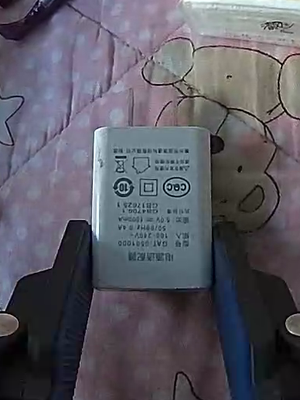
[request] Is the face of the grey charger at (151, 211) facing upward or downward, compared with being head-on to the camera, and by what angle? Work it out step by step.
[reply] Normal (right, down, forward): x=-0.03, y=-0.18, z=-0.98
Result: 9 deg upward.
